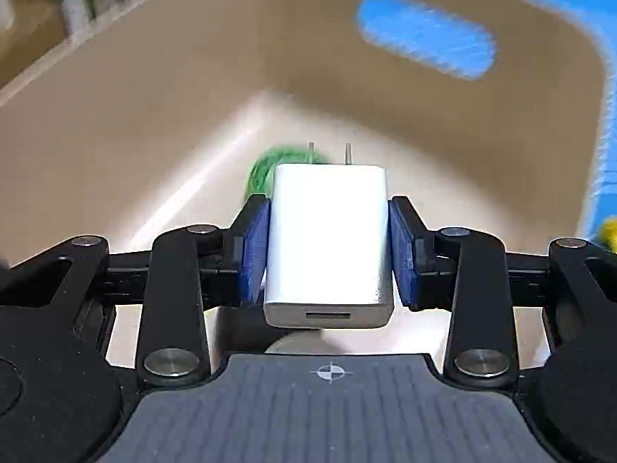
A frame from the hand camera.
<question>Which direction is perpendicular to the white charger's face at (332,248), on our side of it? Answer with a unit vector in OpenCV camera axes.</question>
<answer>(-0.07, -0.41, -0.91)</answer>
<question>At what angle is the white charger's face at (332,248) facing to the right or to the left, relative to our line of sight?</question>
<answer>2 deg to the left</answer>
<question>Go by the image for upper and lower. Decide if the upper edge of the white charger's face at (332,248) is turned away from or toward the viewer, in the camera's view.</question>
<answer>Away from the viewer</answer>
